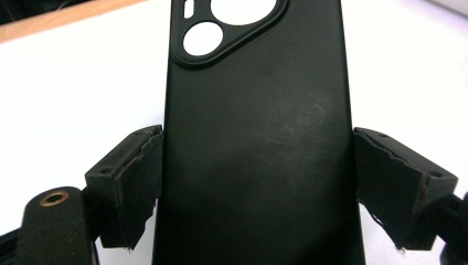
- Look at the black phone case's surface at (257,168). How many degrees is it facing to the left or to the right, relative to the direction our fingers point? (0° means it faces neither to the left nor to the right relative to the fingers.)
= To the left by 11 degrees.
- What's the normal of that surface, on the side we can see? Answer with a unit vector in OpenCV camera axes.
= x=-0.16, y=-0.16, z=-0.97
